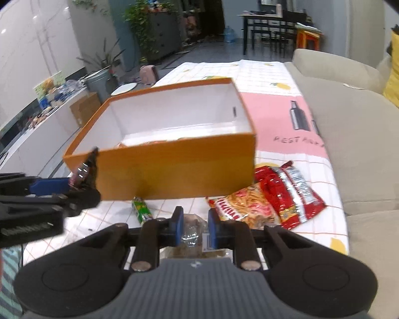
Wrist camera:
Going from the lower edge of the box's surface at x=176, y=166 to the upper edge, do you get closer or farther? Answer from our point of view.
Closer
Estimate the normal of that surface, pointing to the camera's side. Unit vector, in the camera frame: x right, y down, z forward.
(-0.01, 0.67, -0.74)
